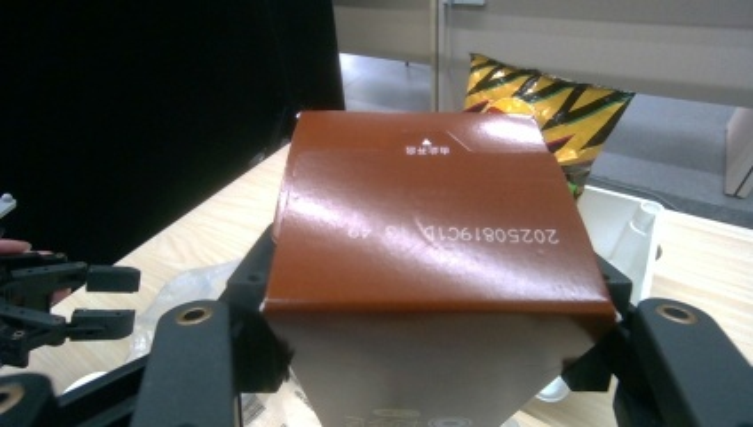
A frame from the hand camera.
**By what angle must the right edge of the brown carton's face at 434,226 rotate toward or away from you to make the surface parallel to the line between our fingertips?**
Turn it 1° away from me

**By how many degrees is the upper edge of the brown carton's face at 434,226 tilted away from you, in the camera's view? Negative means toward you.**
37

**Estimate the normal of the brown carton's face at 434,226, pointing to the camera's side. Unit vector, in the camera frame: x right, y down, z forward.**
[0.00, -0.63, -0.78]

